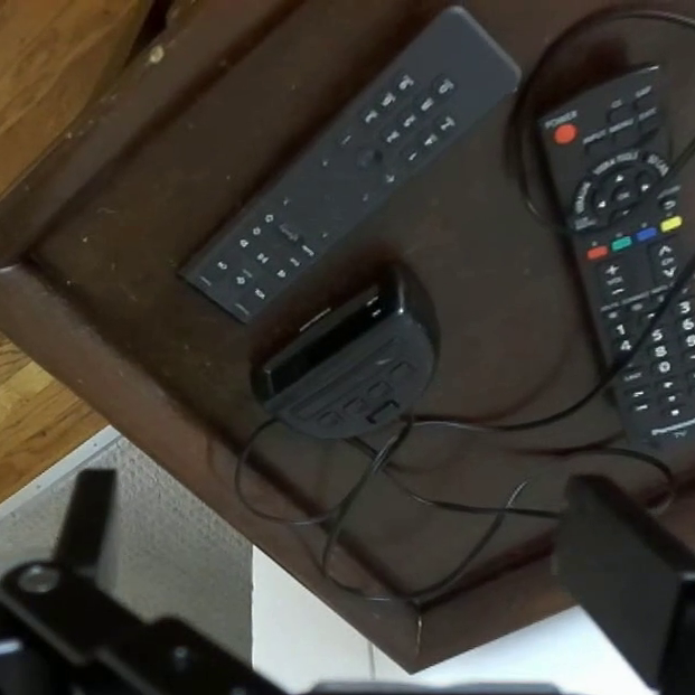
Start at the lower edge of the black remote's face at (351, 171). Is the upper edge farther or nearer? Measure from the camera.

nearer

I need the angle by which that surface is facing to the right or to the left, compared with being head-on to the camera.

to the right by 4°

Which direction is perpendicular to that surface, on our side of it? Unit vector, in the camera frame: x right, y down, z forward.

[0.05, 0.59, -0.80]

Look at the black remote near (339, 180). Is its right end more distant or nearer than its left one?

nearer

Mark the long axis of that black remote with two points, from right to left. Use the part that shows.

(494, 38) and (206, 302)

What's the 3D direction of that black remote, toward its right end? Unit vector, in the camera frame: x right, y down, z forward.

[0.73, -0.57, -0.38]

